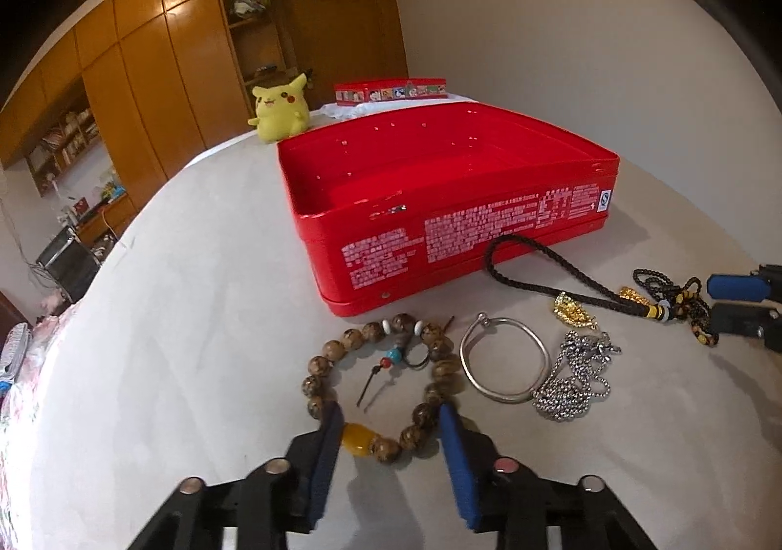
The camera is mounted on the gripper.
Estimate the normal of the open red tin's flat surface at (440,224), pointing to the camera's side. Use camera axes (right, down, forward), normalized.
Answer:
(0.36, 0.55, -0.75)
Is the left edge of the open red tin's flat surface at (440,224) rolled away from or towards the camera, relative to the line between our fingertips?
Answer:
Towards.
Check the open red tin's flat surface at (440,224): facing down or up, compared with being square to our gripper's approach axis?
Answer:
Down.
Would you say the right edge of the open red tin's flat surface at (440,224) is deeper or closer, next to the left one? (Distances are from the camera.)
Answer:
Deeper.
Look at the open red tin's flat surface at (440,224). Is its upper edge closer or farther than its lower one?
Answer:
Closer.
